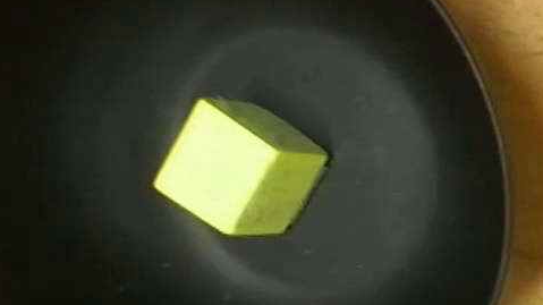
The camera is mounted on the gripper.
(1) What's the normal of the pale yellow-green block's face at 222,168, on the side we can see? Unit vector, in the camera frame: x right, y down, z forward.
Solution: x=-0.47, y=0.08, z=-0.88
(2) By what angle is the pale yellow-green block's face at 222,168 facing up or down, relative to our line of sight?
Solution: Down by 7°
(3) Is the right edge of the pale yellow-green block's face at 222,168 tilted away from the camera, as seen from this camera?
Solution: Nope
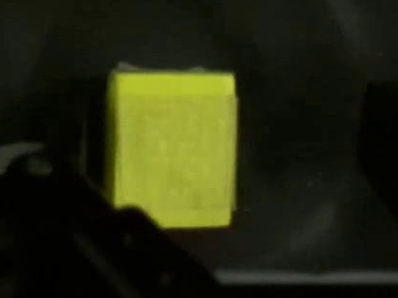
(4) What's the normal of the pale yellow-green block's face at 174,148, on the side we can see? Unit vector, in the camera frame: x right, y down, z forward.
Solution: x=0.29, y=0.15, z=-0.95
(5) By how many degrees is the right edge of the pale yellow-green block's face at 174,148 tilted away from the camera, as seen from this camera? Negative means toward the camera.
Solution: 15
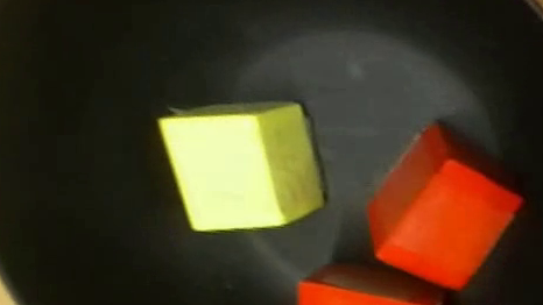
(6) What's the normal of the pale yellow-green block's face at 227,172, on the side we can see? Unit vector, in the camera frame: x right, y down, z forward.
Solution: x=-0.25, y=0.19, z=-0.95
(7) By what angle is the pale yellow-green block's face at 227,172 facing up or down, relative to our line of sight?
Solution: Down by 13°
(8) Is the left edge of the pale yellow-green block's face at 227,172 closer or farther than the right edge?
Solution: Farther
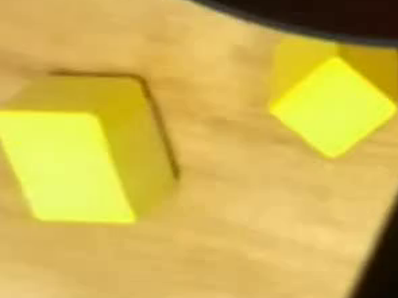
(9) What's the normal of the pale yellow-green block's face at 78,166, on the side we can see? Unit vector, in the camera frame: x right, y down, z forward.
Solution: x=-0.48, y=0.56, z=-0.68
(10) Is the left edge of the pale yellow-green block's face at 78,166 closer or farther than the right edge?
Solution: Farther
